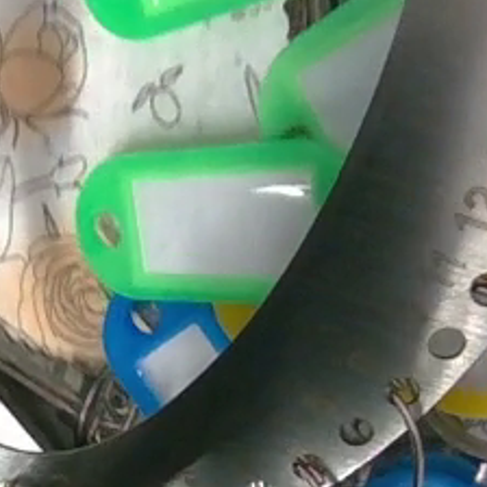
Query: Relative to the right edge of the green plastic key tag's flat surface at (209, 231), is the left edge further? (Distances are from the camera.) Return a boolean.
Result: true
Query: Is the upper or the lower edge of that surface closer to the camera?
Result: upper
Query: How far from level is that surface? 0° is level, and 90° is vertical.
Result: 3 degrees
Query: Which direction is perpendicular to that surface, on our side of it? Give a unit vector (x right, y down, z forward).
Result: [-0.42, 0.19, -0.89]
